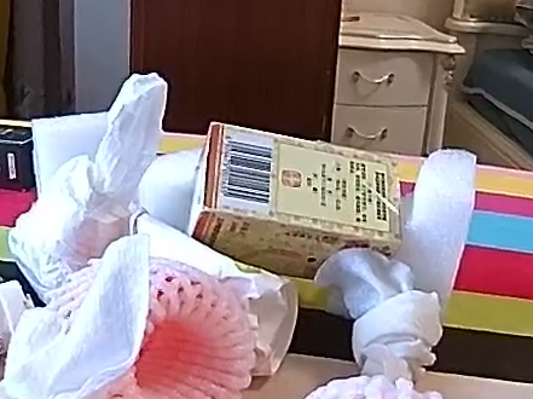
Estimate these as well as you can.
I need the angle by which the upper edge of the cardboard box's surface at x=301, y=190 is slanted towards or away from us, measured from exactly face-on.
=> 31° away from us
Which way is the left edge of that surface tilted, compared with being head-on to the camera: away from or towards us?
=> Towards us
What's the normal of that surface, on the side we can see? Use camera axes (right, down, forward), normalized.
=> x=0.26, y=-0.49, z=-0.83
